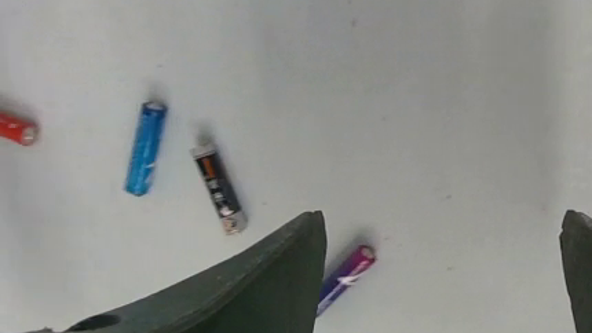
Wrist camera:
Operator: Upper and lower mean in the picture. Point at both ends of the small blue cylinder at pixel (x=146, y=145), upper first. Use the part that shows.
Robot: (x=158, y=96) and (x=135, y=196)
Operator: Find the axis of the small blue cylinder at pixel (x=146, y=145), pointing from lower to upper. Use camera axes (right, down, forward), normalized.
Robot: (0.27, -0.91, -0.32)
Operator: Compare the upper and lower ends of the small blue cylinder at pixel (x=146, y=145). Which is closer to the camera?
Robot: Upper
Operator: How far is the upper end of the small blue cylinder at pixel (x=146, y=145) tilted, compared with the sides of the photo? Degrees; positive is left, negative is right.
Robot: -13
